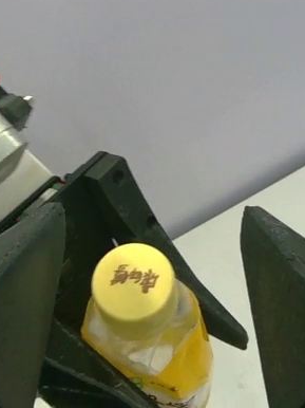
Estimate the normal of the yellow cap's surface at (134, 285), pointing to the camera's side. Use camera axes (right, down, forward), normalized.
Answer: [-0.09, -0.49, -0.87]
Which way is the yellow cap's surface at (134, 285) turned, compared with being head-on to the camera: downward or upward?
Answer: up
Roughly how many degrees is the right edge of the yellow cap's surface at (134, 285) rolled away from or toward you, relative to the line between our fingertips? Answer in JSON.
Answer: {"direction": "toward", "degrees": 4}
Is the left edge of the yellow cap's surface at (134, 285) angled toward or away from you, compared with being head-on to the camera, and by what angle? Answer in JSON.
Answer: {"direction": "away", "degrees": 7}
